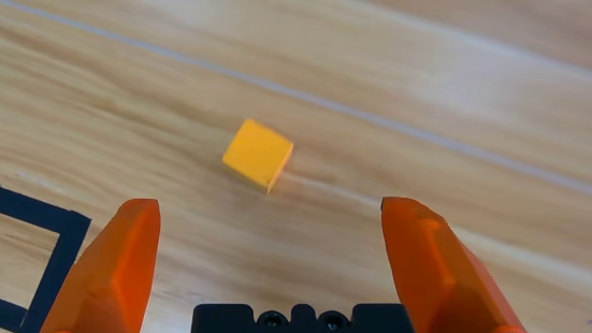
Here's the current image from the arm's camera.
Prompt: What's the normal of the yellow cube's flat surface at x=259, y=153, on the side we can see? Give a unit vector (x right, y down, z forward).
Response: [0.10, -0.22, -0.97]

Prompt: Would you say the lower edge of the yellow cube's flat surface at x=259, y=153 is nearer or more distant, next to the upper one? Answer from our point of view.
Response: Nearer

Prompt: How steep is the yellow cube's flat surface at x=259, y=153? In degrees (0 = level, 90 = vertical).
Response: 1 deg

